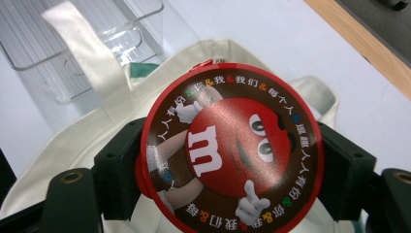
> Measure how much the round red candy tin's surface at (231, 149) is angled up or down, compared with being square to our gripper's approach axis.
Up by 29 deg.
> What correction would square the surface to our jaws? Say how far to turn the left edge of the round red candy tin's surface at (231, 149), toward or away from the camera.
Turn it away from the camera by 1 deg.
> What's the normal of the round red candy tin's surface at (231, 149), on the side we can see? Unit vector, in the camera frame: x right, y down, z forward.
(0.03, -0.21, -0.98)
